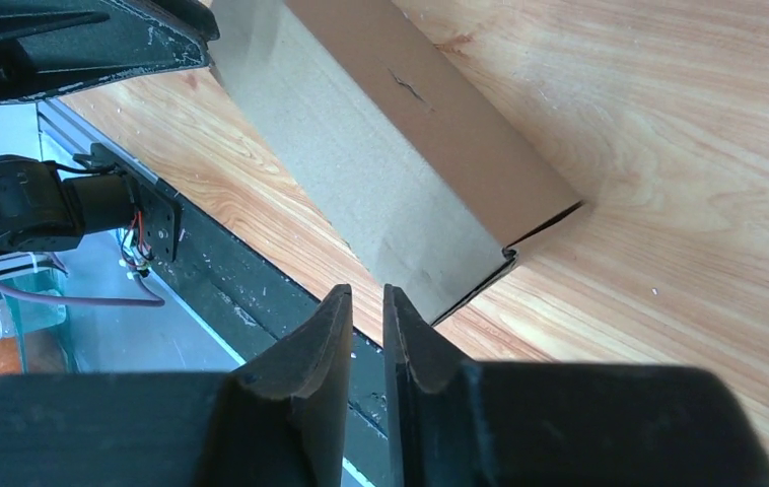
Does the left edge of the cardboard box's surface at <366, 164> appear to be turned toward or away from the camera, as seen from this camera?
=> away
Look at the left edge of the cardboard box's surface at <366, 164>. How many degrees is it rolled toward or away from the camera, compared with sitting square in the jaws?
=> 37° away
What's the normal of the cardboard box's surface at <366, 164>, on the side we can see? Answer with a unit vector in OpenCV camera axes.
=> [-0.58, 0.23, -0.78]
